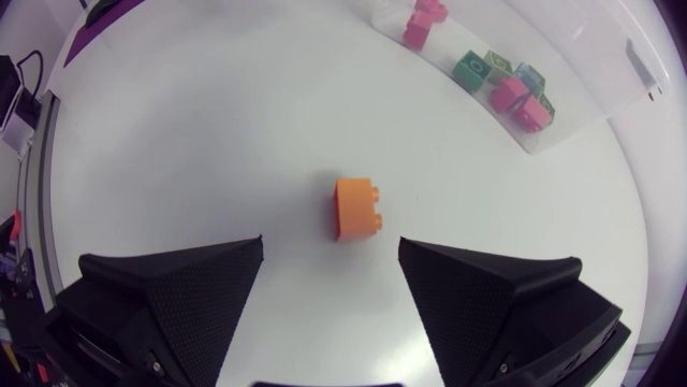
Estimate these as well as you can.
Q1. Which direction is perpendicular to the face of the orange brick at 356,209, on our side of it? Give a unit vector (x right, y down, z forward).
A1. x=0.09, y=-0.28, z=-0.95

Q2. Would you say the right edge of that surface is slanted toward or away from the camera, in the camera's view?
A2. Away

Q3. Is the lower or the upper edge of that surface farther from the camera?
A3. Upper

